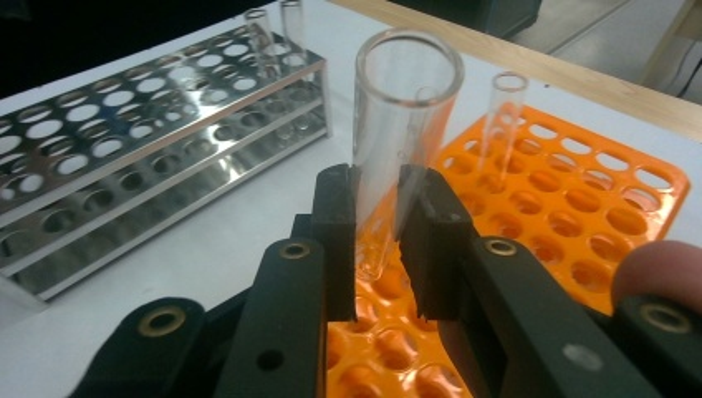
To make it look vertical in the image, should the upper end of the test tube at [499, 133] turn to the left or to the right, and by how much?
Turn it 11 degrees left

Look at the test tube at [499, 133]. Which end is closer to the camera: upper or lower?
Upper

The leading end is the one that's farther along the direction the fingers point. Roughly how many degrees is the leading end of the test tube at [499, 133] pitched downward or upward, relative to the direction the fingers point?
50 degrees down

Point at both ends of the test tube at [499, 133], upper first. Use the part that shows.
[511, 71] and [487, 191]

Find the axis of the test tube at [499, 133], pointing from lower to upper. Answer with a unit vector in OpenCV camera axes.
[-0.20, -0.53, -0.83]

